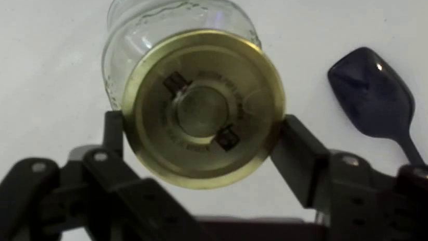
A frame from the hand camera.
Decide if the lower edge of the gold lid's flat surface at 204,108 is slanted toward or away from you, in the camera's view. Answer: away from me
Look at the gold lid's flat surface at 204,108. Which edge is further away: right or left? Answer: the right edge
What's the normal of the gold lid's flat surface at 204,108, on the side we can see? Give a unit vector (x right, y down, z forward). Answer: (0.18, 0.37, -0.91)
